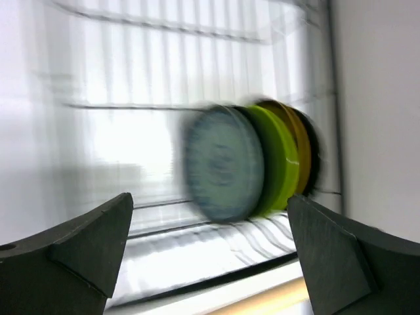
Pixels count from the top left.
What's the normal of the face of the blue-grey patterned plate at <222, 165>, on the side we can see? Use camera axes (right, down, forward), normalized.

x=-0.78, y=0.07, z=-0.62

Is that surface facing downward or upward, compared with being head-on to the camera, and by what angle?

8 degrees downward

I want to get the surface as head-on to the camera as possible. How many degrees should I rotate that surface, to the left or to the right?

turn it 49 degrees to the right

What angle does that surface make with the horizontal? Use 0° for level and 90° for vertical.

77 degrees

